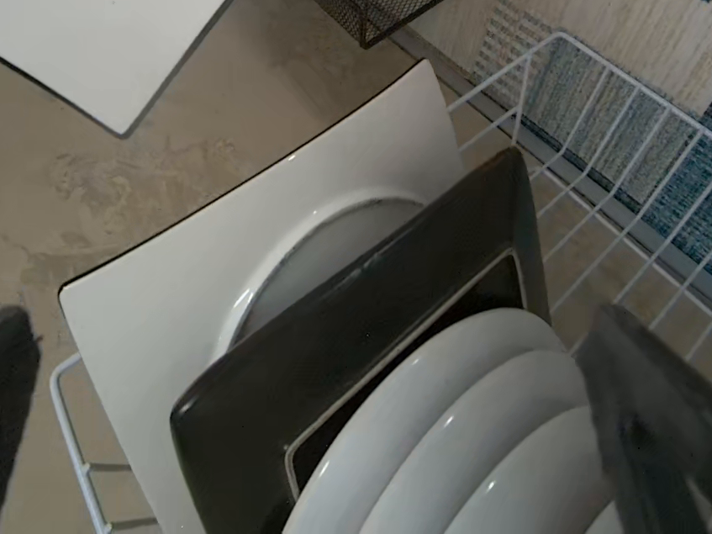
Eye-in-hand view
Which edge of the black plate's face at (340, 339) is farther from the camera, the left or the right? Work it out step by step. Normal (right, down, forward): [0.47, 0.16, -0.87]
Result: right
